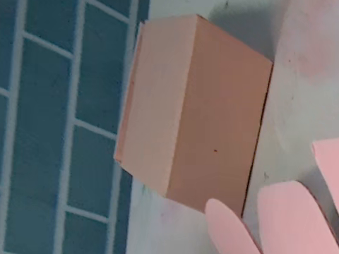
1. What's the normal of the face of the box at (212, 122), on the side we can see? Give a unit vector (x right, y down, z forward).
[0.23, 0.07, -0.97]
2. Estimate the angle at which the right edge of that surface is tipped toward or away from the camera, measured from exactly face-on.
16° away from the camera
